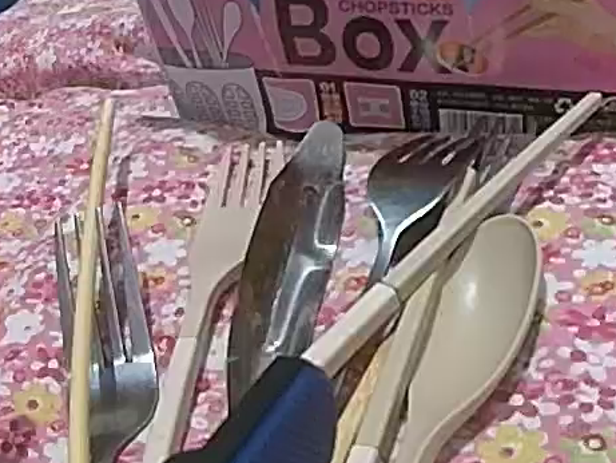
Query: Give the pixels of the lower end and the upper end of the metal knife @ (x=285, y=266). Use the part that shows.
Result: (x=242, y=411) and (x=335, y=124)
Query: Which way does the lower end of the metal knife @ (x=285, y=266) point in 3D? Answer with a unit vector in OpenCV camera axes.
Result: (-0.23, 0.67, -0.71)
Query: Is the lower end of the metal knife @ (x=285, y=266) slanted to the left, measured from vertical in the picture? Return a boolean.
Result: True
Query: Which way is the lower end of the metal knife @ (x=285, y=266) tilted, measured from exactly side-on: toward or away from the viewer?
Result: Toward
